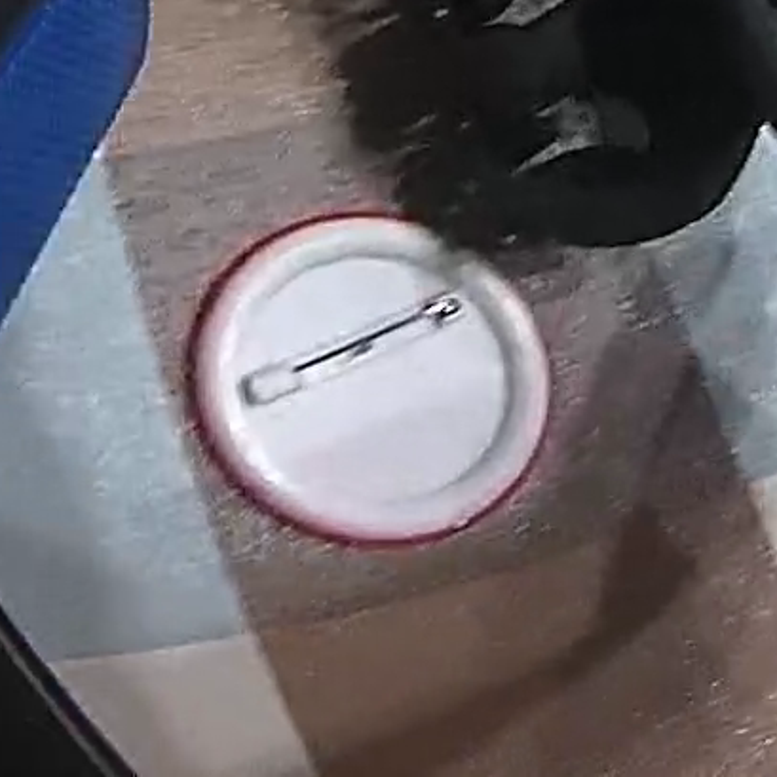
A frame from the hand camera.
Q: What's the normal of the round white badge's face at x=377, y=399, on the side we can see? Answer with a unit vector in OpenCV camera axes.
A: [0.10, 0.01, -0.99]
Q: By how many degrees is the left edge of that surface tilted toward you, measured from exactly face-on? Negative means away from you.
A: 5
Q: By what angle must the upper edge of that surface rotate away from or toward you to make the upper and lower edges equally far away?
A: turn it 1° away from me
